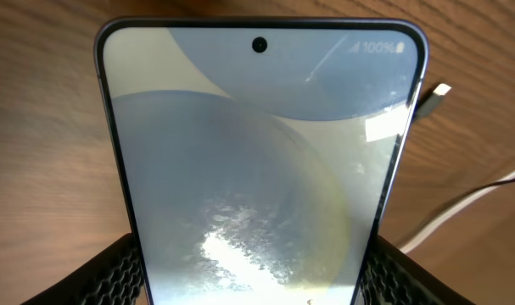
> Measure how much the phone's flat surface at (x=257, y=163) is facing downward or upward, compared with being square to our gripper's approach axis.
1° up
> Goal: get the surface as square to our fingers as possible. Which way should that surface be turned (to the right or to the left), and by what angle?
Turn it 1° right
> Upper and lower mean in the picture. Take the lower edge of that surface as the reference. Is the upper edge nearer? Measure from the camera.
Yes
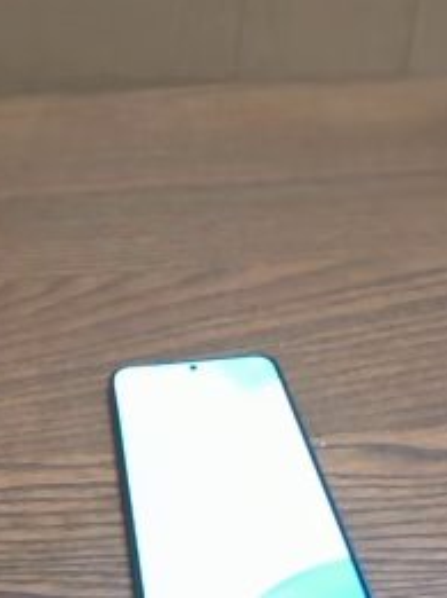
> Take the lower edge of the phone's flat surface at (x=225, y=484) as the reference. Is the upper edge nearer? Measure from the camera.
No
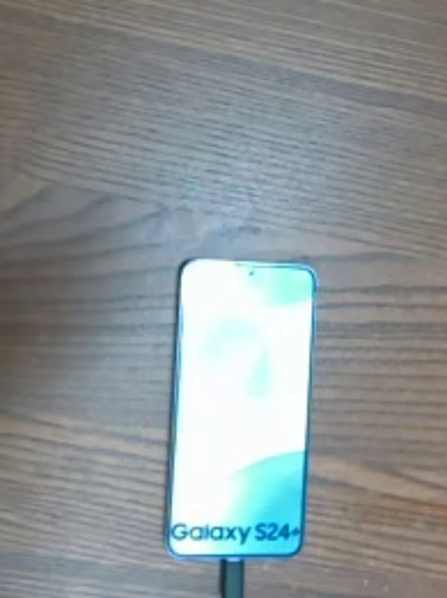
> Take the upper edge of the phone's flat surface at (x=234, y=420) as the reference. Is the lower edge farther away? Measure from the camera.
Yes
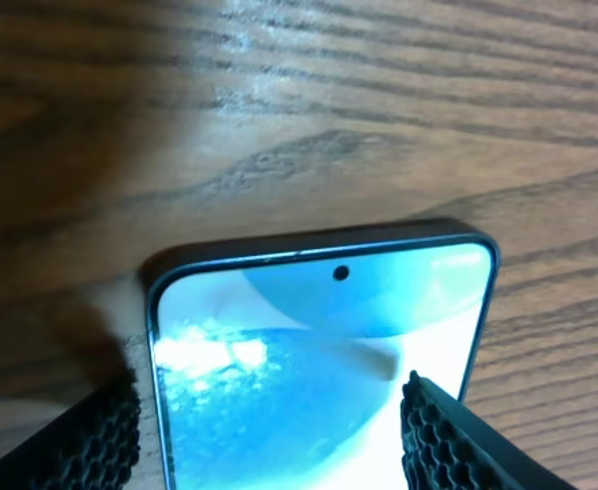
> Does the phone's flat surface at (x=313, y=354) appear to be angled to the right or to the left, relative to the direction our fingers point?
Right
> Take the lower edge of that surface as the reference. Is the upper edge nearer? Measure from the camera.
Yes
